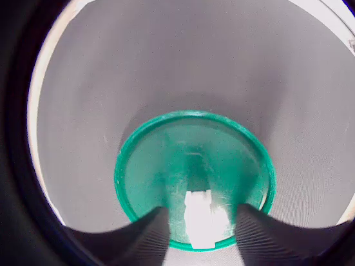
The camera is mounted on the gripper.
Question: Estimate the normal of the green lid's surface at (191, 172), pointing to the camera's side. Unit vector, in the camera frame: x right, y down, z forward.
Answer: (-0.19, 0.05, -0.98)

